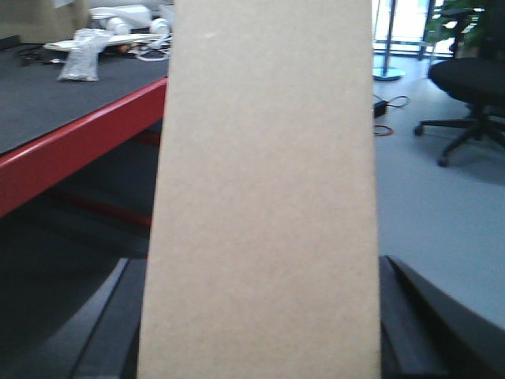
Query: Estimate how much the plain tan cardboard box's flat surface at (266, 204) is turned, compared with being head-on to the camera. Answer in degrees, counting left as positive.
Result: -2
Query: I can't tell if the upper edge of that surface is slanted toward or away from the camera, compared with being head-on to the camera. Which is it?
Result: Away.
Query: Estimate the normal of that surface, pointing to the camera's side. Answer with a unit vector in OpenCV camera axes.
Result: x=0.00, y=-0.19, z=-0.98
